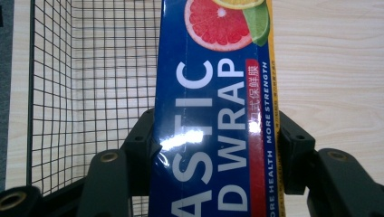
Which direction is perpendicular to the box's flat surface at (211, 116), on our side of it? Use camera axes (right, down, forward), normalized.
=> x=0.00, y=-0.20, z=-0.98
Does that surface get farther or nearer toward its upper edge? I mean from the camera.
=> farther
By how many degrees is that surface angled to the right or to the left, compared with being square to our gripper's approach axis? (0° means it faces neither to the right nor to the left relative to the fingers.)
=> 0 degrees
